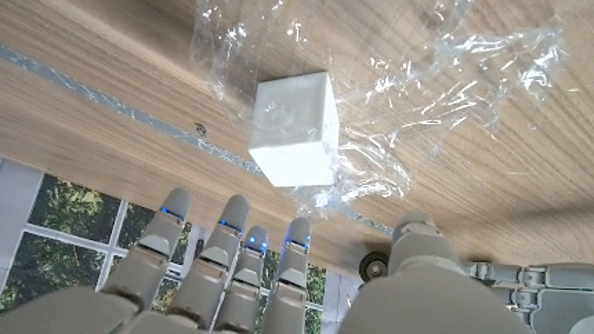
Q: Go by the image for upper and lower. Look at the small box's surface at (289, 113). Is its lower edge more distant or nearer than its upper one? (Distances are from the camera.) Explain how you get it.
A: Normal (right, down, forward): [-0.25, -0.52, -0.82]
Result: nearer
